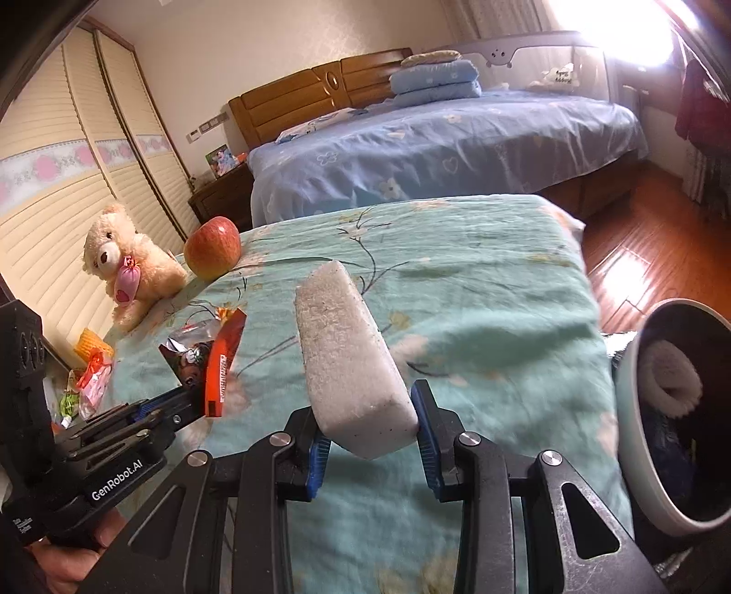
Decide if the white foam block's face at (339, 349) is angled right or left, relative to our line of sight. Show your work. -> Normal (right, down, forward): (-0.33, -0.66, -0.68)
Result: left
